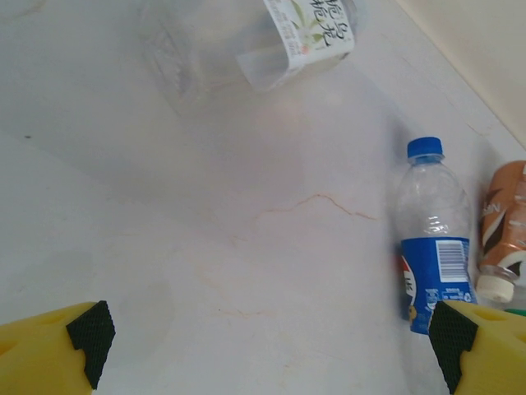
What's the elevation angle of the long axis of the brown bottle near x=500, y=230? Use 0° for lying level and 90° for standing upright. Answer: 4 degrees
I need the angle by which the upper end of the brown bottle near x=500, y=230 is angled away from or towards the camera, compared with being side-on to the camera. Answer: 19 degrees away from the camera
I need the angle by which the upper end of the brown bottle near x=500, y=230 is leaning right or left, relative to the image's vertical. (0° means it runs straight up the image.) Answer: 3 degrees right
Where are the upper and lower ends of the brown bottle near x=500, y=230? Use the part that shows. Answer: x=504, y=161 and x=496, y=301
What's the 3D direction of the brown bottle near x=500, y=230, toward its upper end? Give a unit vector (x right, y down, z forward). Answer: [0.27, -0.92, 0.29]
